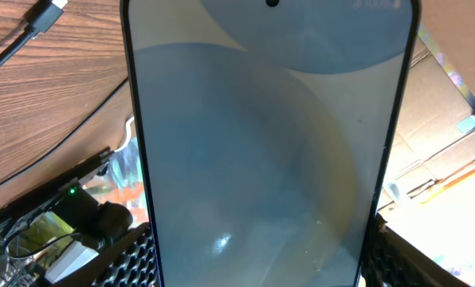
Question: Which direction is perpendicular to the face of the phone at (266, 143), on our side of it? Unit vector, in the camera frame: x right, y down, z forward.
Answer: x=-0.06, y=0.28, z=-0.96

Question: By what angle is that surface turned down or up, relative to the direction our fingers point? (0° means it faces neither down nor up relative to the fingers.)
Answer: up by 10°

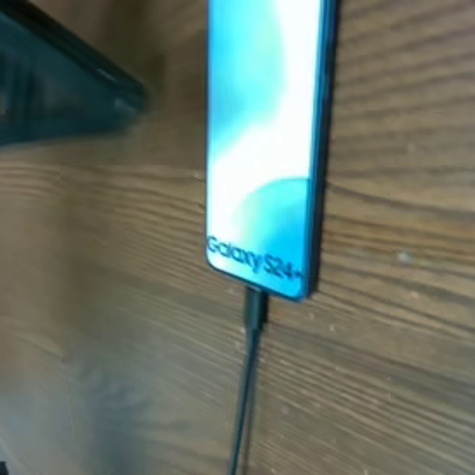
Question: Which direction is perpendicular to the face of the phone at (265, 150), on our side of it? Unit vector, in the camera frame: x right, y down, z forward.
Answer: x=-0.77, y=0.12, z=-0.63

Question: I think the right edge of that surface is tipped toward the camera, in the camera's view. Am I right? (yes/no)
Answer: yes

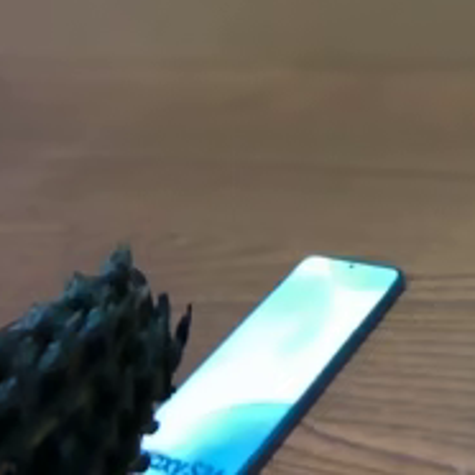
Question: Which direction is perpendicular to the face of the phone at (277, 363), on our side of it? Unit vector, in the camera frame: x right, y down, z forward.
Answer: x=-0.34, y=-0.79, z=-0.51

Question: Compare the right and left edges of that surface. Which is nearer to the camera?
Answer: right

